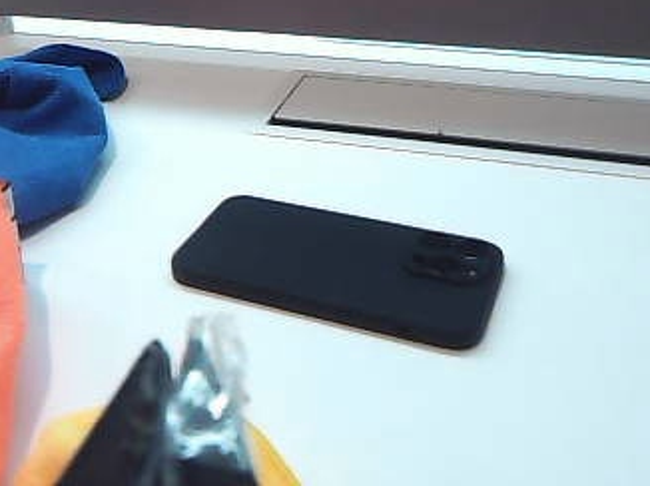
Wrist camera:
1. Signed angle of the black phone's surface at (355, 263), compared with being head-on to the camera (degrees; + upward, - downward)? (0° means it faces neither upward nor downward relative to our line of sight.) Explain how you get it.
Normal (right, down, forward): [-0.04, -0.83, -0.56]
Result: 54
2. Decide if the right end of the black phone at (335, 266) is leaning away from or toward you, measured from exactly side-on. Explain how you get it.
Ends: right (500, 304); left (178, 230)
Axis, left to right (right, down, forward): [0.92, 0.19, -0.34]
Result: Toward.
